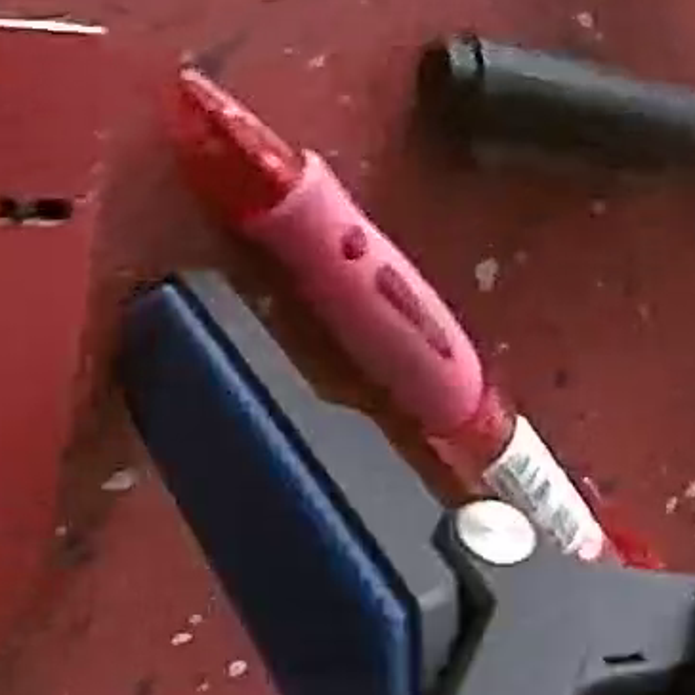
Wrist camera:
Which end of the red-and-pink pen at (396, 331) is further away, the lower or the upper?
the lower end
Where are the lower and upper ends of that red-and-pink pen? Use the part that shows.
(603, 578) and (170, 90)
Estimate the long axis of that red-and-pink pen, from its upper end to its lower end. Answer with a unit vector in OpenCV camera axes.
(0.57, 0.58, 0.58)
